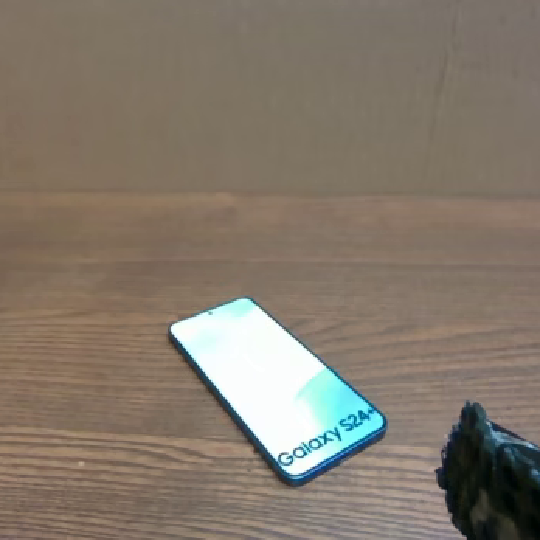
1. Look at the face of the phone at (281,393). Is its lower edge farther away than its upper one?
Nope
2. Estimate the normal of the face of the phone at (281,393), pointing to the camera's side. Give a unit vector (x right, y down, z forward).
x=0.00, y=-0.85, z=-0.53
